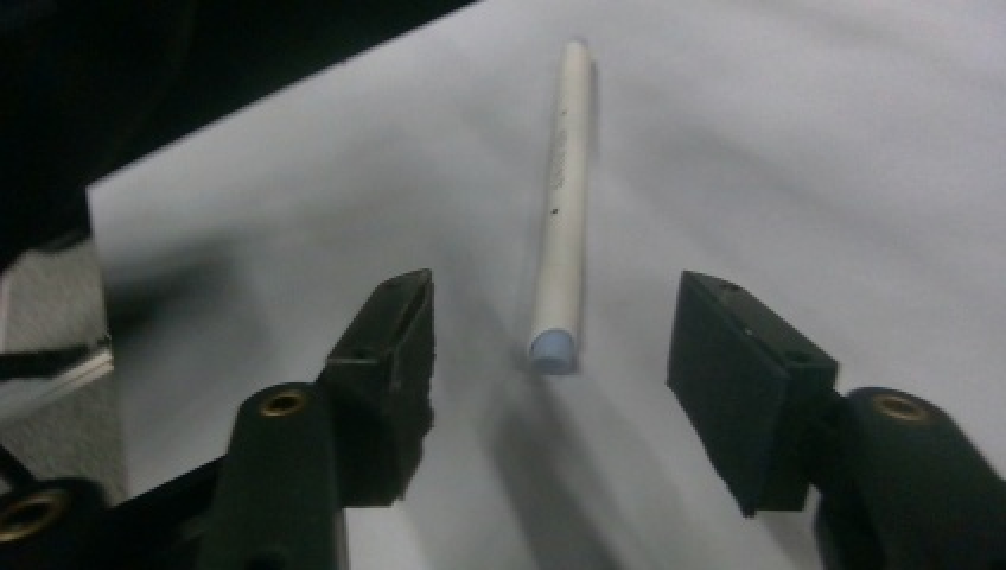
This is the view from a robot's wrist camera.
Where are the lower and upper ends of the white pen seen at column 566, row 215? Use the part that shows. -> column 554, row 375 and column 579, row 41
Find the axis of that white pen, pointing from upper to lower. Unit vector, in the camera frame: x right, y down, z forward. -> (-0.12, 0.82, -0.56)
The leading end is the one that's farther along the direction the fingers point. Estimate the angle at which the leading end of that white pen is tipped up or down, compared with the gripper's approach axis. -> 37° up
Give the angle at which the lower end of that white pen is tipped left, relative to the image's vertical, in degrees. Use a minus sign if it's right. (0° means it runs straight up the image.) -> 4
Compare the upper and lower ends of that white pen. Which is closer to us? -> The lower end
